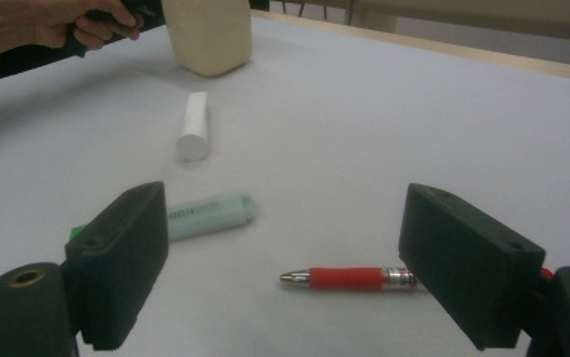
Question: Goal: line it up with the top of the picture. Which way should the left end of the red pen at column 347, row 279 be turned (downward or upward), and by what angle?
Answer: turn it down by 1°

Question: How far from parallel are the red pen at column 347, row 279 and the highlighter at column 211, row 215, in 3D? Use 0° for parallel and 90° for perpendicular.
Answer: 17°

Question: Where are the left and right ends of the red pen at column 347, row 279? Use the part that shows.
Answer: column 280, row 278 and column 420, row 279

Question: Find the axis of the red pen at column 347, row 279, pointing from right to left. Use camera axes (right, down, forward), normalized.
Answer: x=-1.00, y=0.02, z=0.01

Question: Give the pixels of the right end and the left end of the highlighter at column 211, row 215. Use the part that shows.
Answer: column 255, row 206 and column 165, row 225

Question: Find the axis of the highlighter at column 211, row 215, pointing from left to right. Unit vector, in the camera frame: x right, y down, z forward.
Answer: x=0.96, y=-0.20, z=0.21

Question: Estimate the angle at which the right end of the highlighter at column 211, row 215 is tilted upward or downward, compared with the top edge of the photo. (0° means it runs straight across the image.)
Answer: up by 12°

